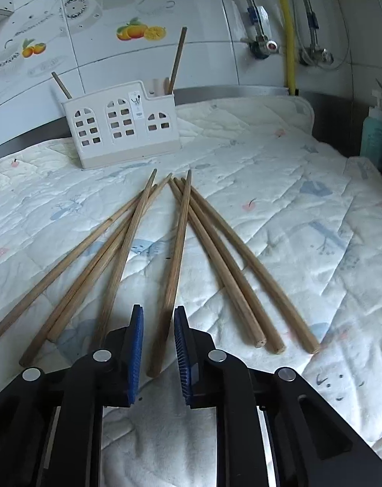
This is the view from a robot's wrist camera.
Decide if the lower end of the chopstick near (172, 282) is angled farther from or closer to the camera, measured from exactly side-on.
closer to the camera
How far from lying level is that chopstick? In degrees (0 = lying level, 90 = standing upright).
2°
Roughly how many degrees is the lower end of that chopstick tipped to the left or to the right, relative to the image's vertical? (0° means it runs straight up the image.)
10° to the left
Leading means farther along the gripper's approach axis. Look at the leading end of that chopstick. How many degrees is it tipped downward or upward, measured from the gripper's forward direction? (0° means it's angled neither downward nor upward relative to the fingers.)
31° upward
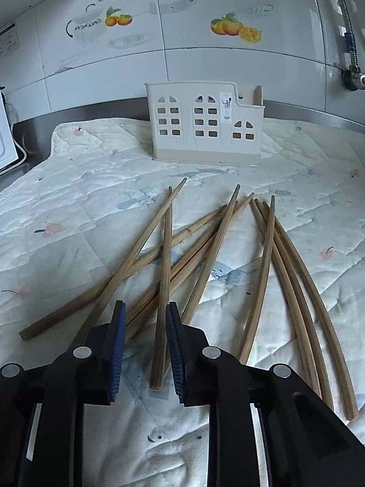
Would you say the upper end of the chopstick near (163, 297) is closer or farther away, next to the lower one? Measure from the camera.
farther away
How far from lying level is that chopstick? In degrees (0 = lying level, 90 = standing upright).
0°
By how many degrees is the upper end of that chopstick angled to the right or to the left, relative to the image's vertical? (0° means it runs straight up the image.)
4° to the right
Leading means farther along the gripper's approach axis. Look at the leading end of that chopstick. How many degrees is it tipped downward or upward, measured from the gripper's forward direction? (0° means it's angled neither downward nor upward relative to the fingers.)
25° upward
